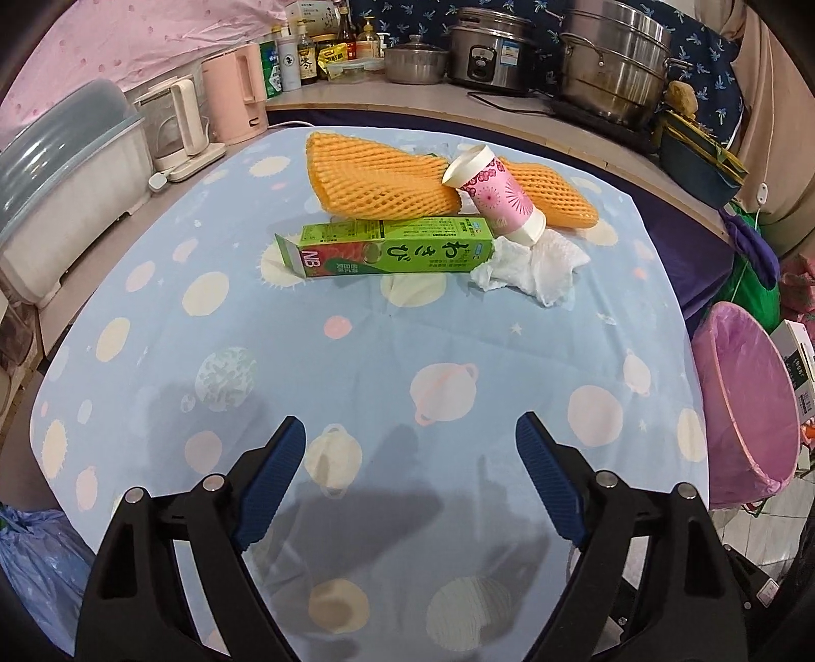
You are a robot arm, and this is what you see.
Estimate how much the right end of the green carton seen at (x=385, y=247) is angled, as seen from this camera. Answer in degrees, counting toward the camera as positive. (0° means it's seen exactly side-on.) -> -1
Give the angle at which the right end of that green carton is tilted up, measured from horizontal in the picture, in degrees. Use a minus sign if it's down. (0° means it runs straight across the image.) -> 4
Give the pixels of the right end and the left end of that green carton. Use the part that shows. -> (x=492, y=242) and (x=278, y=258)
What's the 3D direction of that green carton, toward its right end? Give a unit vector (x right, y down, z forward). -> (0.99, -0.08, 0.07)
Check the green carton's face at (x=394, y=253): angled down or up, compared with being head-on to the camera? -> Down.
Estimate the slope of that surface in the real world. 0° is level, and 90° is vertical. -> 86°.
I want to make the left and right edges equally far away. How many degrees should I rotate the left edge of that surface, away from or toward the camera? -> Turn it away from the camera by 5°.
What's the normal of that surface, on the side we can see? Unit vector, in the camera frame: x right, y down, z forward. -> (0.09, 0.86, -0.50)
